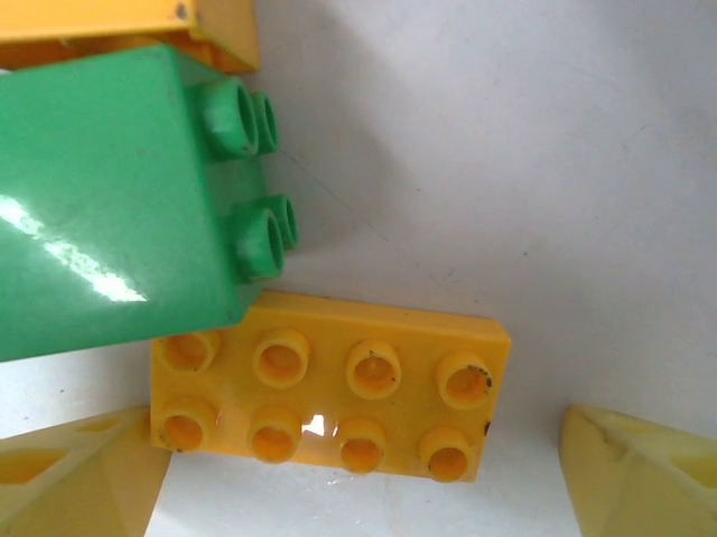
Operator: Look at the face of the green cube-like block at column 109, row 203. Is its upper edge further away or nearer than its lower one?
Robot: nearer
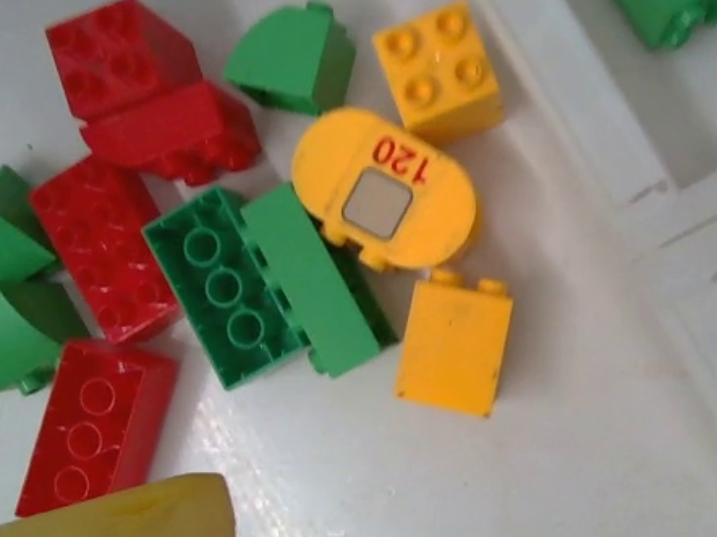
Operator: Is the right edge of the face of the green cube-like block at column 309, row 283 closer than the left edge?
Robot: yes
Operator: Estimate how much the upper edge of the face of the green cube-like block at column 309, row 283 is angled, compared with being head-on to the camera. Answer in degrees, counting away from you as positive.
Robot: 0
